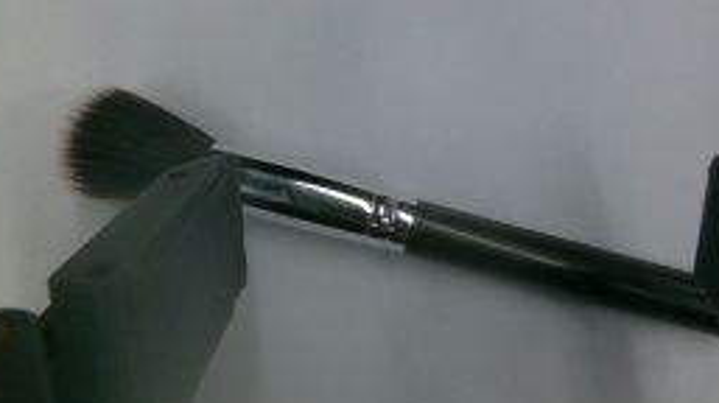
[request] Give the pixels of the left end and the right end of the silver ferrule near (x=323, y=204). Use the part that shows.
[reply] (x=232, y=177) and (x=410, y=229)
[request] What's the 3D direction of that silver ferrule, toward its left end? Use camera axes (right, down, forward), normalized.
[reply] [-0.95, -0.28, 0.17]
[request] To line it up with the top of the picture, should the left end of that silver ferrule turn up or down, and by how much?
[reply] turn it down by 16°
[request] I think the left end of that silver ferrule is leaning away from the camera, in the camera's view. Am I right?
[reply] yes
